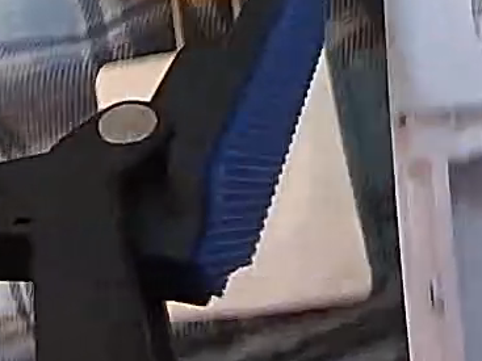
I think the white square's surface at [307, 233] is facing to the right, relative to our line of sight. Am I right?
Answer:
No
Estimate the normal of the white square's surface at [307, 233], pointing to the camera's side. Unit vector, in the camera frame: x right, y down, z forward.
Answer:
x=-0.27, y=-0.02, z=-0.96
